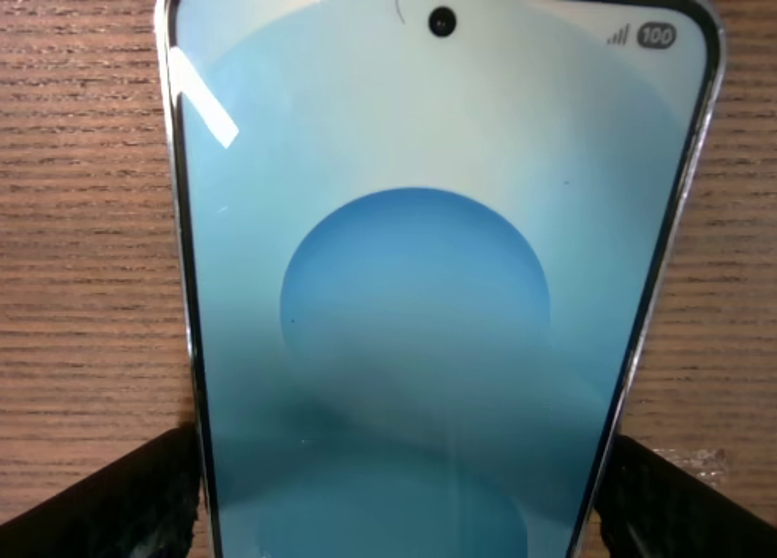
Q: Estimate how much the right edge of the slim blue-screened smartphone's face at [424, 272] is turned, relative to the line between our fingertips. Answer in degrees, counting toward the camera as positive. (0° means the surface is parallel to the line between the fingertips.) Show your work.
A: Normal (right, down, forward): (0.00, 0.36, -0.93)
Line between the fingertips: (1.00, 0.01, -0.03)
Result: -2
